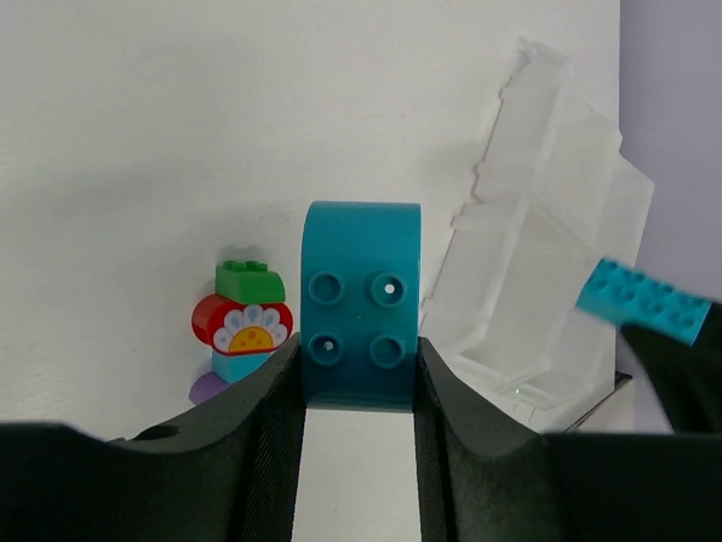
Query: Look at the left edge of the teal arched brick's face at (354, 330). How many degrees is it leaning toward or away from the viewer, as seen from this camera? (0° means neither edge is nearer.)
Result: 6° away.
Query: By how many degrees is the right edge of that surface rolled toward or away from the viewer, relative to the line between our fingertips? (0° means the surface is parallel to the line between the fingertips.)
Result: 2° toward.
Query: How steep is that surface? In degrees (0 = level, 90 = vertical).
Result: 42°.
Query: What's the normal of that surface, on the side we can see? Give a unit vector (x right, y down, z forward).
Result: [-0.09, 0.04, -1.00]
